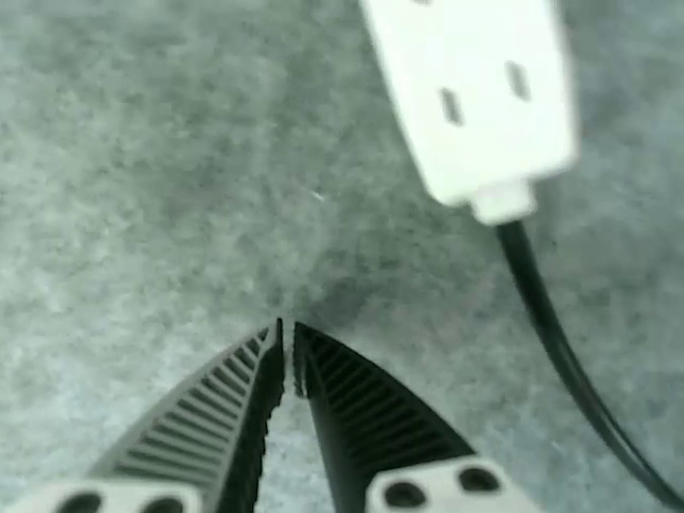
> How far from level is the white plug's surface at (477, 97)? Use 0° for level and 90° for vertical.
4 degrees
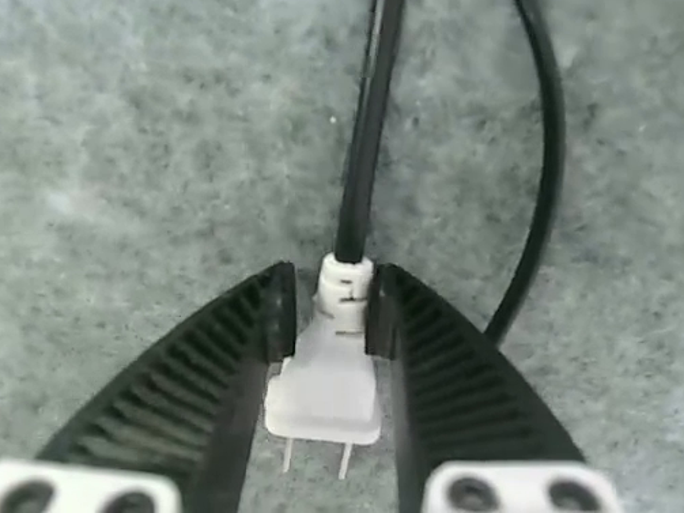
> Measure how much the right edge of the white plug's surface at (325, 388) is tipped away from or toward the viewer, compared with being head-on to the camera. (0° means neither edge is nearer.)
6 degrees toward
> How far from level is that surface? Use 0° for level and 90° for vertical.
14 degrees
